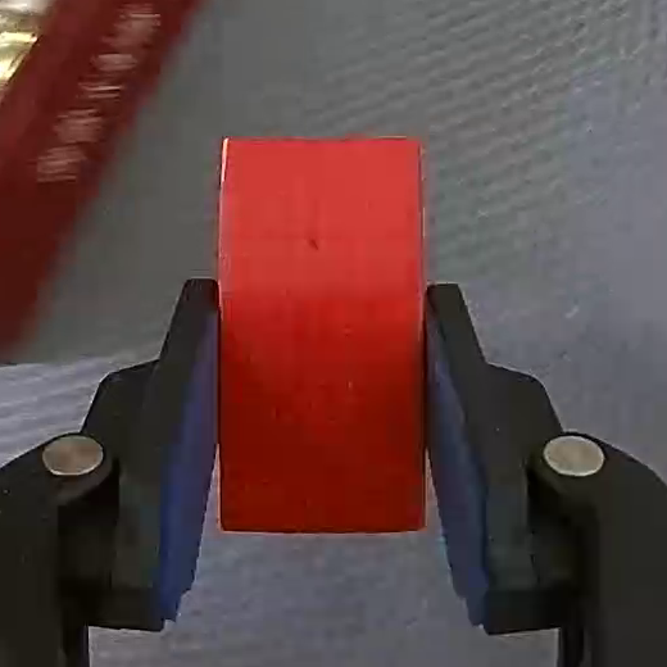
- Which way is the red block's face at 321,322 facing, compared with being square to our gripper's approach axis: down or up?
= Up
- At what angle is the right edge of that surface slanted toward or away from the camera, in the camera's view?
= Toward by 4°
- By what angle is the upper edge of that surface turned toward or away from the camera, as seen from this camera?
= 0°
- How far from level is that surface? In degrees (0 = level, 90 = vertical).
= 21°
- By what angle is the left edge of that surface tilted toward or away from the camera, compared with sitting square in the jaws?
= Away by 5°
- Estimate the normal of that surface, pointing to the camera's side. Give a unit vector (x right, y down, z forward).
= x=-0.05, y=0.01, z=-1.00
